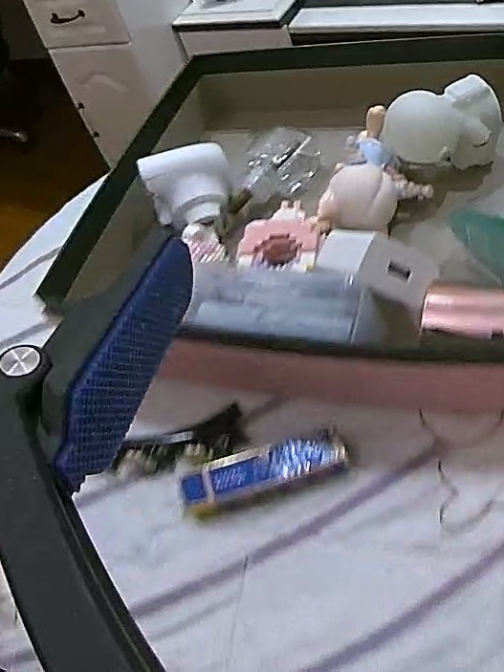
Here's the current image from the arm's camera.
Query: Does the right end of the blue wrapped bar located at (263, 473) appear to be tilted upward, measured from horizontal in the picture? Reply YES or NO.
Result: YES
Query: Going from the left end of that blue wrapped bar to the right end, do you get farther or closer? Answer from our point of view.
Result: closer
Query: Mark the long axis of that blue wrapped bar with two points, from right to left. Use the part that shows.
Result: (345, 444) and (180, 498)
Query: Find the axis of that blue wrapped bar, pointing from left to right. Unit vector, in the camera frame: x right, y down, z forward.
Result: (0.92, -0.36, -0.13)
